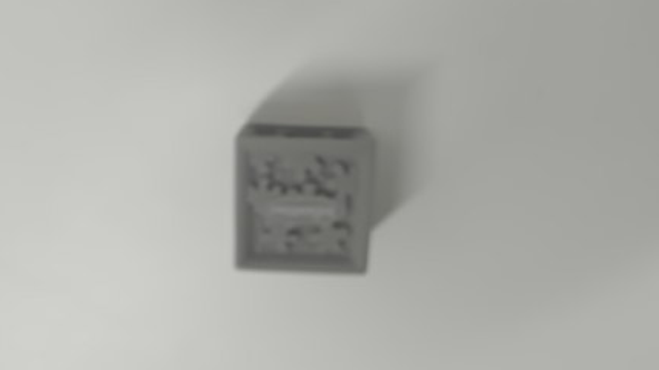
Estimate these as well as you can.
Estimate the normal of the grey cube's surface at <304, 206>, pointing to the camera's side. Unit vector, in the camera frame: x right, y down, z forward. [0.04, 0.15, -0.99]
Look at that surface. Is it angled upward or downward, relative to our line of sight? Down.
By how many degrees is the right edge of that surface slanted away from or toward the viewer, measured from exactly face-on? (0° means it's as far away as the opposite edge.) 0 degrees.
